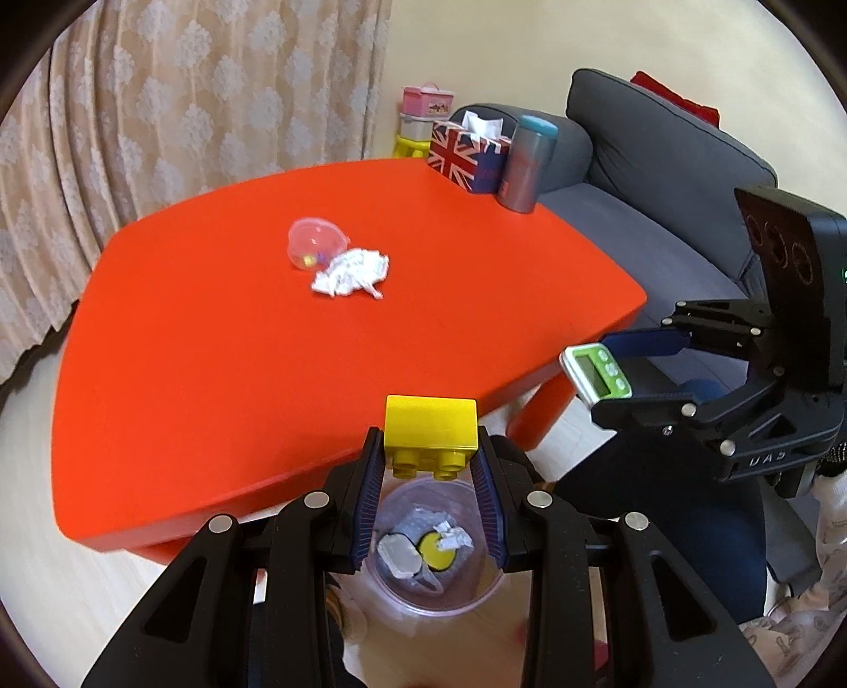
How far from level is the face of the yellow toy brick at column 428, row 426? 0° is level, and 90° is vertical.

6°

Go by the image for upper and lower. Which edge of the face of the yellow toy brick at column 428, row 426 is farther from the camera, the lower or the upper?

the upper edge

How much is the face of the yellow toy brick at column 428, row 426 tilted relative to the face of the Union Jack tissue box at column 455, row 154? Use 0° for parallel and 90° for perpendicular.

84°

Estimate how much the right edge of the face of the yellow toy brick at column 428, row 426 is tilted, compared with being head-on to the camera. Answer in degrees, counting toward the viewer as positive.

-4

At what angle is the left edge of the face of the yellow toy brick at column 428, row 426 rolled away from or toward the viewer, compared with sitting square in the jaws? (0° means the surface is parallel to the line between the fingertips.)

toward the viewer by 2°

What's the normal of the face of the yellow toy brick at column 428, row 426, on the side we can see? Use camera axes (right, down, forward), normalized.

x=0.05, y=-0.61, z=-0.79

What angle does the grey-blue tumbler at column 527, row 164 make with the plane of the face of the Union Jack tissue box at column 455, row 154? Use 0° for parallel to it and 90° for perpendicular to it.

0°

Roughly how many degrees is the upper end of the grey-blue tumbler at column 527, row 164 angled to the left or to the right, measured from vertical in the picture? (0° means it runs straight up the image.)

to the right by 17°

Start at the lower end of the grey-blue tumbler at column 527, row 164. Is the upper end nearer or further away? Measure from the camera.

nearer

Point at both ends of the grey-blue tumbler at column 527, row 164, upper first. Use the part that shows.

column 541, row 118 and column 513, row 210

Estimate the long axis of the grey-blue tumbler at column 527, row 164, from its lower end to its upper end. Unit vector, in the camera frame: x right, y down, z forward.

x=0.13, y=-0.65, z=-0.75

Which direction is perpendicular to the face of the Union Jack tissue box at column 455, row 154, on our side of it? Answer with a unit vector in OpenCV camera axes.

x=-0.88, y=0.27, z=-0.39

